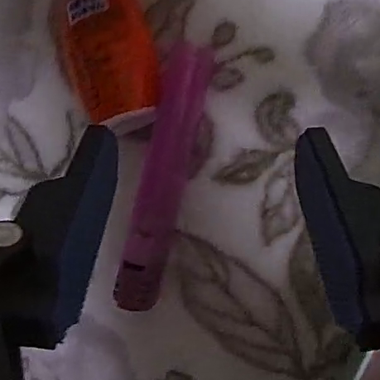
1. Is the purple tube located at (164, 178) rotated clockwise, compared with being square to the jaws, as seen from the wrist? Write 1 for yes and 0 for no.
1
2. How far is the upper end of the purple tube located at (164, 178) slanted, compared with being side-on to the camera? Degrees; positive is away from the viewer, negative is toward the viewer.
-3
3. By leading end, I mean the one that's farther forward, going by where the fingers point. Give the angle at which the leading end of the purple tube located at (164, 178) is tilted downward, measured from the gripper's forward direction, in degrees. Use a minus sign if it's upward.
-58
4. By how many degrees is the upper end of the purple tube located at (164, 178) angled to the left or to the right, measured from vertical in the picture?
14 deg to the right
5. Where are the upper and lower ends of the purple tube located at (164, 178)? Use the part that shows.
(196, 44) and (132, 311)
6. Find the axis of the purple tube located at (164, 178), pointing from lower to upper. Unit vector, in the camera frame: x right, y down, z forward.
[0.23, -0.97, -0.06]
